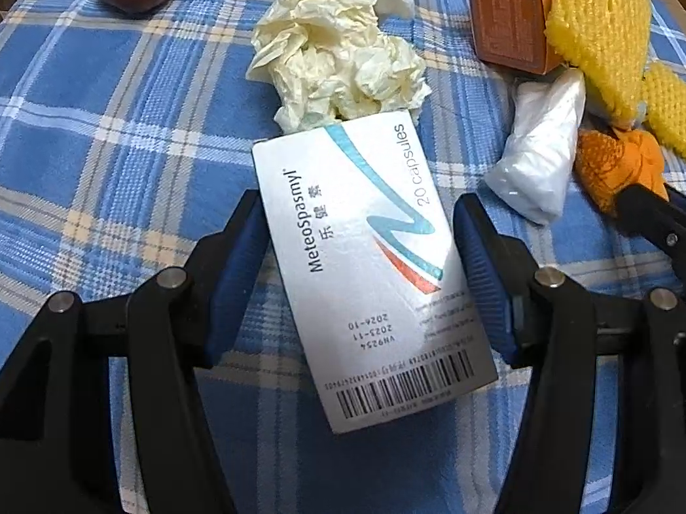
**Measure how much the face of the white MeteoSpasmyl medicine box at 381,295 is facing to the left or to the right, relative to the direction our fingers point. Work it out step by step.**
Normal (right, down, forward): (0.02, -0.08, -1.00)
Fingers: (0.04, -0.62, 0.79)
Result: Right by 5°.

